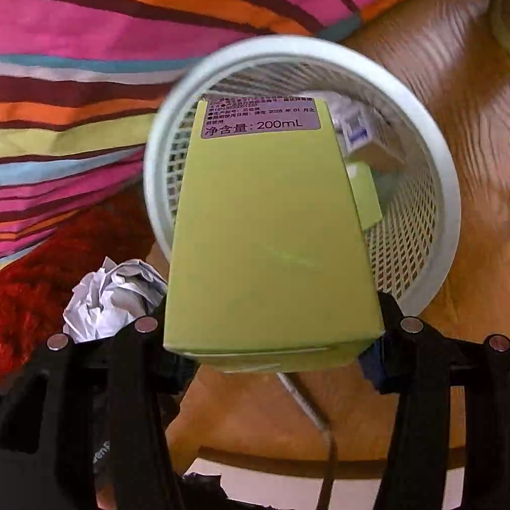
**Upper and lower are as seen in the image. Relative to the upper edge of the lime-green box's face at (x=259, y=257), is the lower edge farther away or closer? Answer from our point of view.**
closer

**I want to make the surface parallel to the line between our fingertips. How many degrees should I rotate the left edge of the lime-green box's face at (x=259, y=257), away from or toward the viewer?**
turn it toward the viewer by 2°

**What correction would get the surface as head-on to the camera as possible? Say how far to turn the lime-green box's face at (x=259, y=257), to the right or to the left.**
turn it right by 5°

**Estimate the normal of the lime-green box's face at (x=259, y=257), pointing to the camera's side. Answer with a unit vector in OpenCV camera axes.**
[-0.10, -0.36, -0.93]

